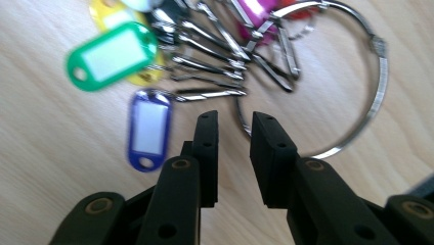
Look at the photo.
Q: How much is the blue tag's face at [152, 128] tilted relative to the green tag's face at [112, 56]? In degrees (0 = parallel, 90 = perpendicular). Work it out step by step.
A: Normal (right, down, forward): [0.12, 0.31, -0.94]
Other normal: [0.07, 0.27, -0.96]
Result: 4°
